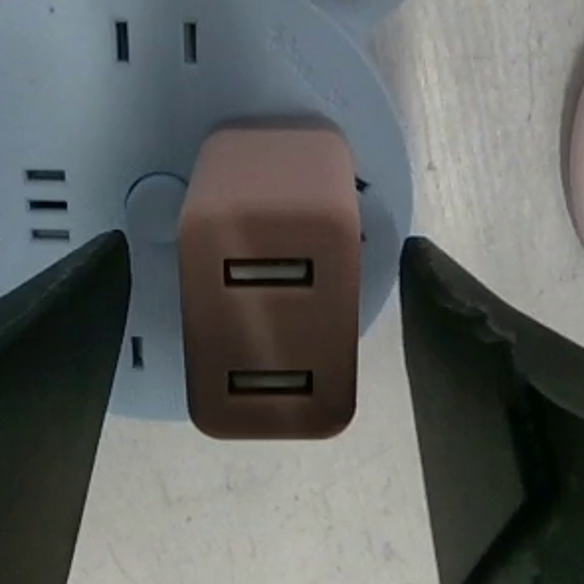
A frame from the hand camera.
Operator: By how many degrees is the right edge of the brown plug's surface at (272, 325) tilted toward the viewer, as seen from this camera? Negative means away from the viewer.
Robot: 2
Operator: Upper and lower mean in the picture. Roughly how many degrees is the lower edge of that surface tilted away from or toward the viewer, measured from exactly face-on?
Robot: away from the viewer by 29°
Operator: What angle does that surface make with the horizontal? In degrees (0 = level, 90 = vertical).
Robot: 0°
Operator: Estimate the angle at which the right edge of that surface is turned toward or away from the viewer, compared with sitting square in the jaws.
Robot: 0°
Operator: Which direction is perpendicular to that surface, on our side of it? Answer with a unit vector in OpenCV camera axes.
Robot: [0.00, 0.45, -0.89]
